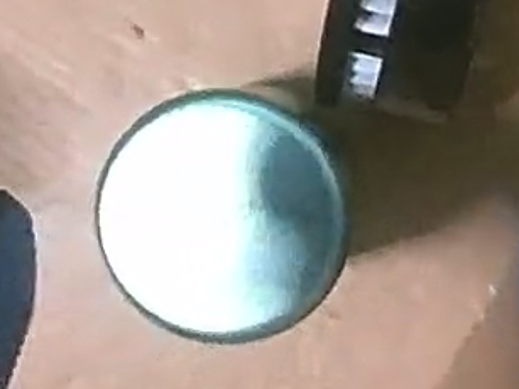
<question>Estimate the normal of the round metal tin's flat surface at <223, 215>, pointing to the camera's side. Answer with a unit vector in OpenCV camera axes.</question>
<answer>[-0.11, 0.11, -0.99]</answer>
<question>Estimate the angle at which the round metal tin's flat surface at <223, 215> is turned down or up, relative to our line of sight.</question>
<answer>7° down</answer>
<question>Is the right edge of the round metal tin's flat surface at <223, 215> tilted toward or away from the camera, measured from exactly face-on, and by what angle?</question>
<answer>8° toward the camera</answer>
